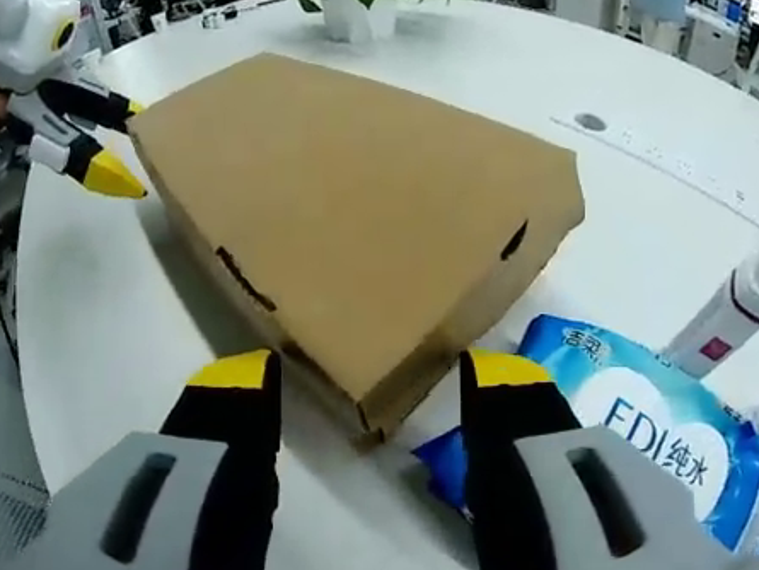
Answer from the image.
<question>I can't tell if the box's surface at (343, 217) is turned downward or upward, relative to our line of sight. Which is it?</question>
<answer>Up</answer>
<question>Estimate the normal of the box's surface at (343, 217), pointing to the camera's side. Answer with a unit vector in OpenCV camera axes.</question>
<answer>(-0.07, -0.57, -0.82)</answer>
